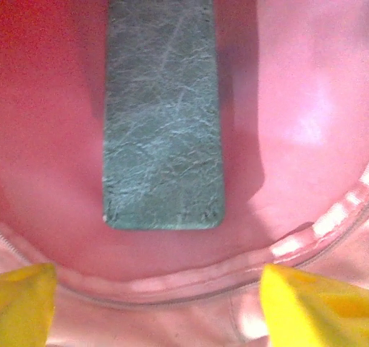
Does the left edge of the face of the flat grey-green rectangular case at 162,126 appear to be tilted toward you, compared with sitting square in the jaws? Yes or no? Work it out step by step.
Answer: Normal (right, down, forward): x=-0.09, y=-0.25, z=-0.96
Line between the fingertips: x=1.00, y=0.00, z=0.09
Result: no
